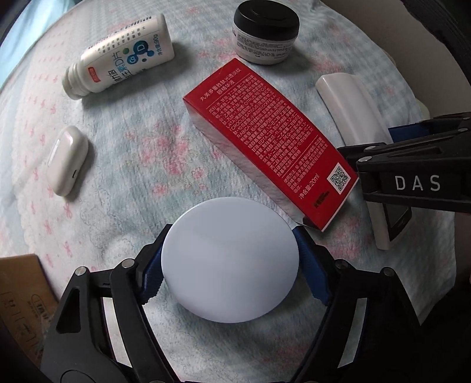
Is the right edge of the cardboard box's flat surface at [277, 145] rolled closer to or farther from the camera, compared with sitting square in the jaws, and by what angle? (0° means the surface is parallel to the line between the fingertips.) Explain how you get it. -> Normal (right, down, forward): [0.10, -0.05, -0.99]
Line between the fingertips: [1.00, 0.01, 0.01]
Result: 5° farther from the camera
